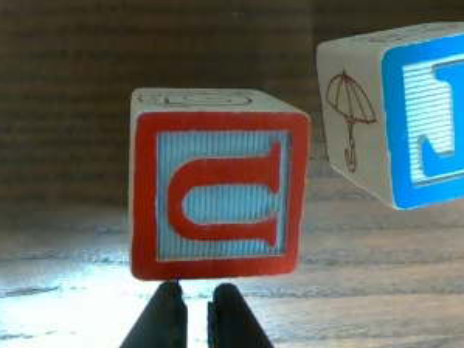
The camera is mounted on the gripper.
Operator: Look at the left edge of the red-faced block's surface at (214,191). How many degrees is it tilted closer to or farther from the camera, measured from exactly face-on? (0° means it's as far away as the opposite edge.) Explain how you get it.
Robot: Normal (right, down, forward): x=0.20, y=0.26, z=-0.94
Result: Closer by 10 degrees.
